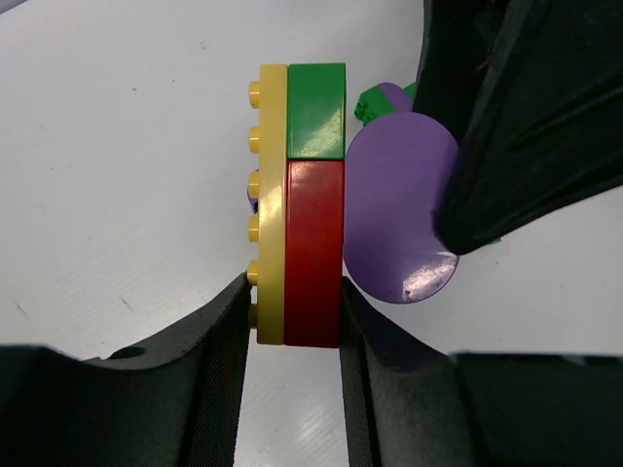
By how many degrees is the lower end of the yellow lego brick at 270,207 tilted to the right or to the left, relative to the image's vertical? 1° to the left
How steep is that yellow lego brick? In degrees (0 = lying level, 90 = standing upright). 15°
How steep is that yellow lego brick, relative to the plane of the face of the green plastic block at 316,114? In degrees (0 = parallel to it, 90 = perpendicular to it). 1°
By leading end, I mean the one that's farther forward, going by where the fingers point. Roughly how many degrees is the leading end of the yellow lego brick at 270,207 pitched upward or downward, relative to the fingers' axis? 42° upward
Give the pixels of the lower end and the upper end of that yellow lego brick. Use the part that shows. 268,344 and 272,64
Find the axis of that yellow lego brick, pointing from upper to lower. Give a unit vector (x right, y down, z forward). x=-0.02, y=1.00, z=0.04
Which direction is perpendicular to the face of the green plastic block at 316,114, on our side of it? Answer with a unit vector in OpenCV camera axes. x=-0.10, y=0.03, z=-0.99
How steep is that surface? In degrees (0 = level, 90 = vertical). 17°
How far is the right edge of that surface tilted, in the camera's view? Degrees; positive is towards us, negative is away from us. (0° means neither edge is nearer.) 5
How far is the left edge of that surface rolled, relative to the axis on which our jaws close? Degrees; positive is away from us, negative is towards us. 5
